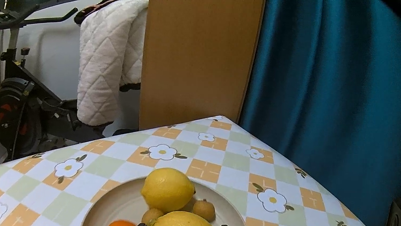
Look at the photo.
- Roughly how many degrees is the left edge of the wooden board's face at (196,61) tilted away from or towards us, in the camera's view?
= 6 degrees towards
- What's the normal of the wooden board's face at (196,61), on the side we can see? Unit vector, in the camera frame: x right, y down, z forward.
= (0.11, 0.38, -0.92)
